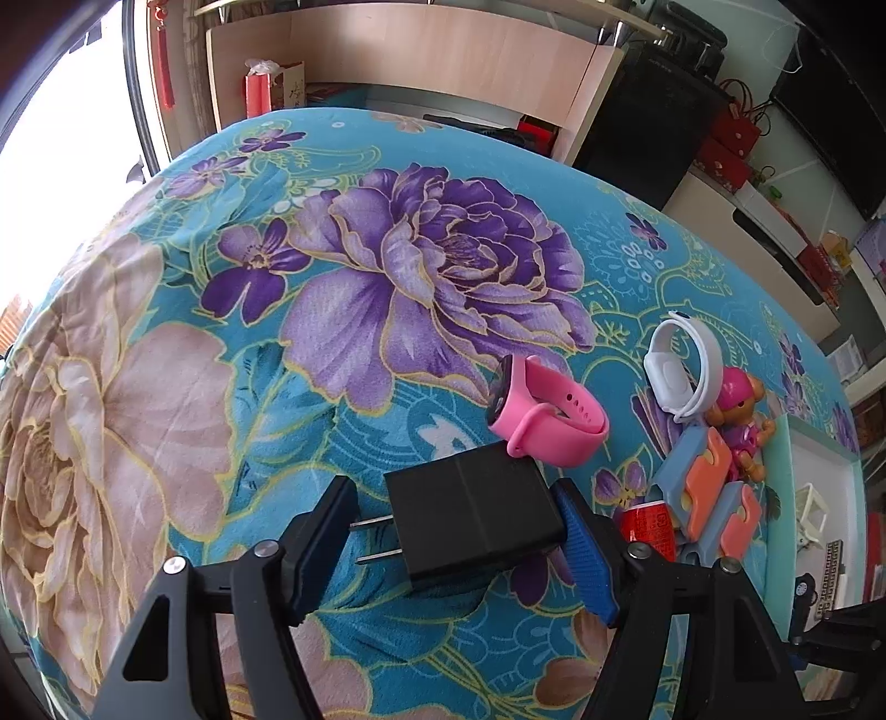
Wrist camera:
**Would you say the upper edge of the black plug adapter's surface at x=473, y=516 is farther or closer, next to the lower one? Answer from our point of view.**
farther

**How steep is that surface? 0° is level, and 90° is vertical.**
18°

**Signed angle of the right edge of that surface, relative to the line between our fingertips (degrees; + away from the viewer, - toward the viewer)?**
-4

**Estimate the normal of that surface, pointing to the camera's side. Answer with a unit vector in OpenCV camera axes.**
x=-0.07, y=-0.66, z=-0.75

